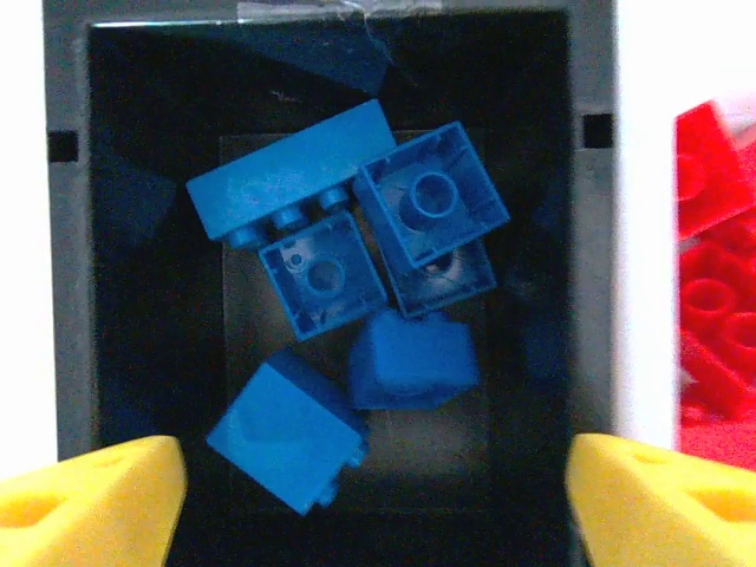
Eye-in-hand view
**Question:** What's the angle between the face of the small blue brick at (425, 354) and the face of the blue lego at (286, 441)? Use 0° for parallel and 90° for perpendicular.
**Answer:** 35°

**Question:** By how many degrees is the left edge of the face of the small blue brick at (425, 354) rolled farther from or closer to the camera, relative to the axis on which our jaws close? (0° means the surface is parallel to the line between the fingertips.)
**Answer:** 6° closer to the camera

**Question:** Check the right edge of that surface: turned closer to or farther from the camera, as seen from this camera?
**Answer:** Farther from the camera

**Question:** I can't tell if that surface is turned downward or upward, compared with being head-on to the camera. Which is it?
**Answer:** Upward

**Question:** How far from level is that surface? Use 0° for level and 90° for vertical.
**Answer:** 34°

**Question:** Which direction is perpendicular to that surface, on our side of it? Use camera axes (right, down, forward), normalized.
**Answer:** x=0.10, y=-0.52, z=-0.85

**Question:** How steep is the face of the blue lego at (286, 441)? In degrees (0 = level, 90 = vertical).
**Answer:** 1°

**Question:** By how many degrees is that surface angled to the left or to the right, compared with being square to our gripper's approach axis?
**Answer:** 2° to the left

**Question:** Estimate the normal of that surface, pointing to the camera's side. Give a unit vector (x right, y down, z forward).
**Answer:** x=-0.02, y=0.05, z=-1.00

